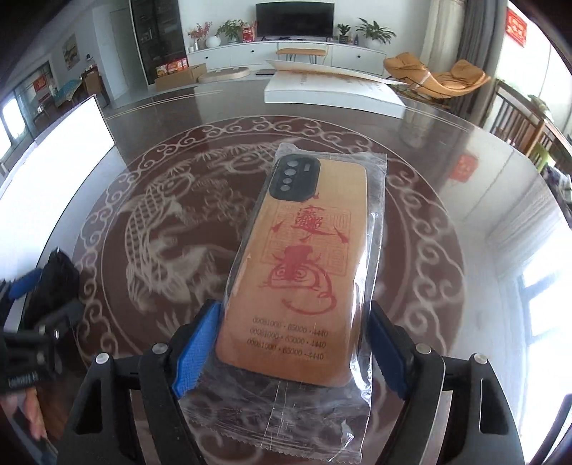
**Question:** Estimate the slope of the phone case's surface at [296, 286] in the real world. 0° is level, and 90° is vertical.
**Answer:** 2 deg

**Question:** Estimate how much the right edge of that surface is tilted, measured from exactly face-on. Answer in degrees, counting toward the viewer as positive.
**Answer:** 1

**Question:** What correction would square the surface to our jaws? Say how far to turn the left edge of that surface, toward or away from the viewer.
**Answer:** turn it toward the viewer by 2 deg

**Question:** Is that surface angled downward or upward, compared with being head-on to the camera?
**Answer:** up

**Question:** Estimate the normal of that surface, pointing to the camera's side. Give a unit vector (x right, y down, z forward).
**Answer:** (-0.05, -0.56, -0.82)

